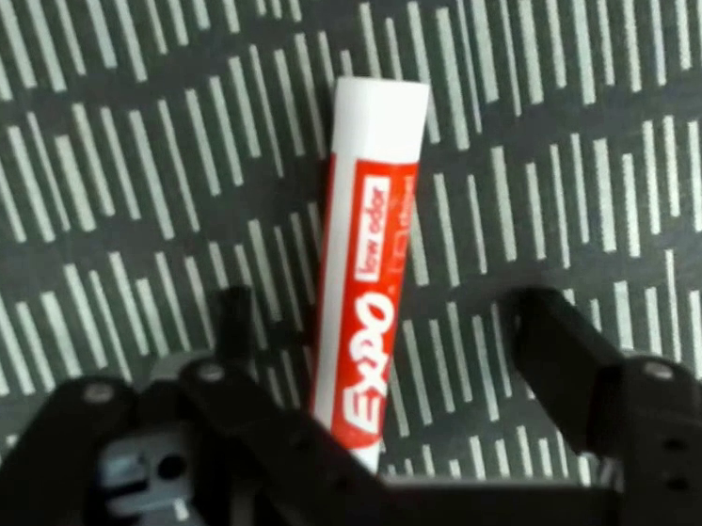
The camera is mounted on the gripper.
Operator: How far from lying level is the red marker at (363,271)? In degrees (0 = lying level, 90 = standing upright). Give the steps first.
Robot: Ends: upper (386,79); lower (340,465)
Axis, lower to upper (right, down, forward): x=0.11, y=-0.96, z=-0.26
Up: x=0.21, y=0.27, z=-0.94
Result: 0 degrees
